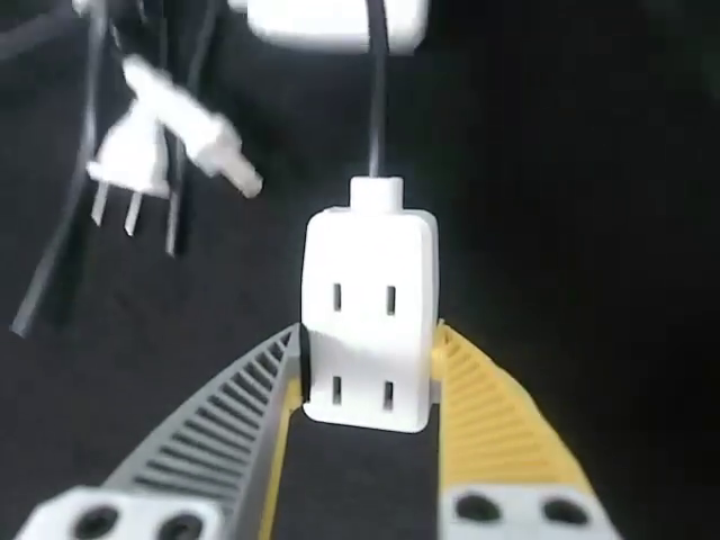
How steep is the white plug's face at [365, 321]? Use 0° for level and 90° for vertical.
4°
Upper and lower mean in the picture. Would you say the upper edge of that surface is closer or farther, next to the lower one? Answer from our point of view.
Closer
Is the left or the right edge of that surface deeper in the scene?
Left
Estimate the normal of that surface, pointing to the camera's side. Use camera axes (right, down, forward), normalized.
x=-0.21, y=0.10, z=-0.97
